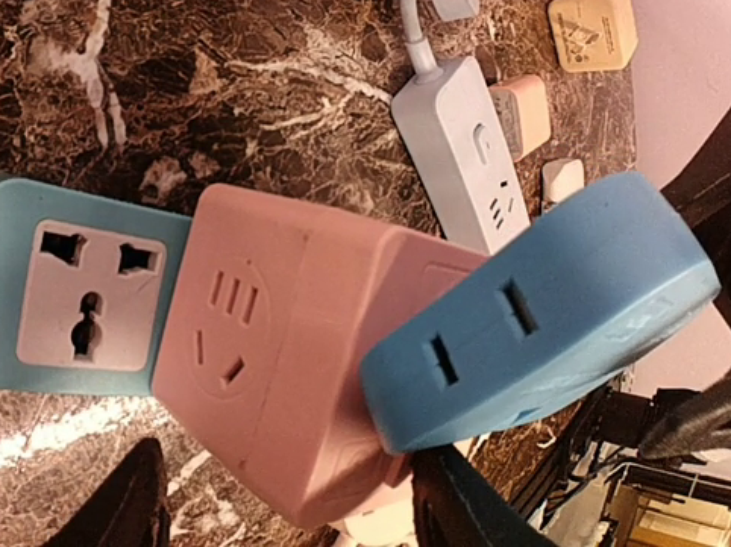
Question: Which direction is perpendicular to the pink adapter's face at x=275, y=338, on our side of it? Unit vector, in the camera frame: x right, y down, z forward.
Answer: x=-0.62, y=-0.12, z=-0.77

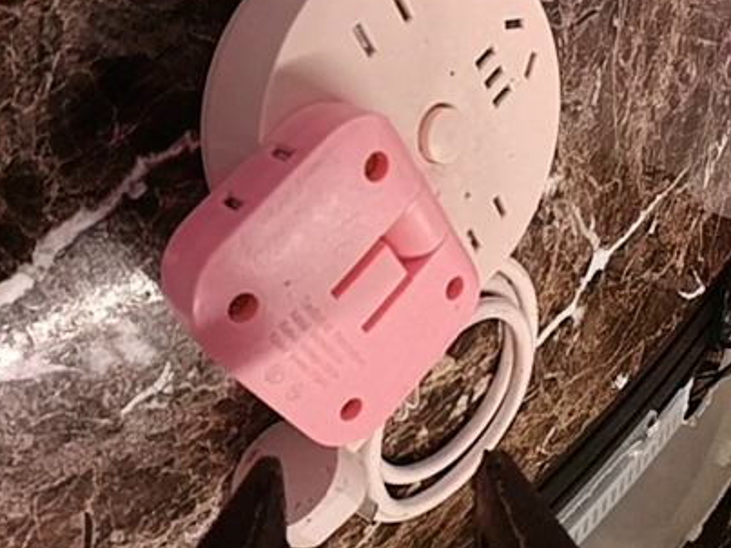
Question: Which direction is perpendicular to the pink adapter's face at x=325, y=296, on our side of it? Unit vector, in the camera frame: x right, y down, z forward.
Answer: x=0.61, y=0.34, z=-0.72

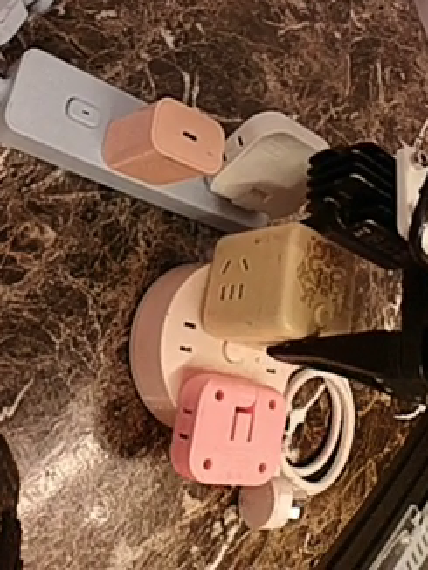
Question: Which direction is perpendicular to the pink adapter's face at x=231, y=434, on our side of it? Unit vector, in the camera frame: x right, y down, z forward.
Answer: x=0.68, y=-0.04, z=-0.73

